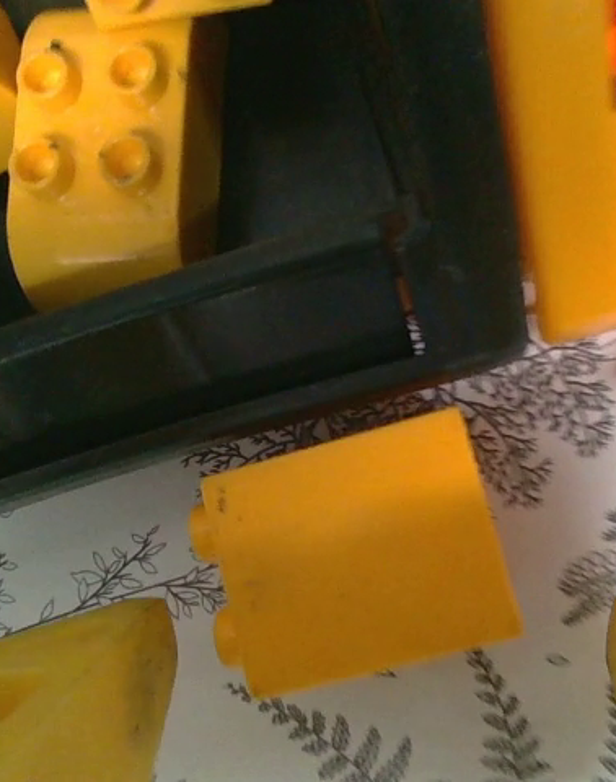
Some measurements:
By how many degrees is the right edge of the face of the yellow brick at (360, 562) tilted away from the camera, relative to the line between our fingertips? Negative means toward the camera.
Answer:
-7
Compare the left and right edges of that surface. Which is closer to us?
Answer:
the right edge
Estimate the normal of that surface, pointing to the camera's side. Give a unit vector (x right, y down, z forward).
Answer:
x=-0.24, y=-0.10, z=-0.97
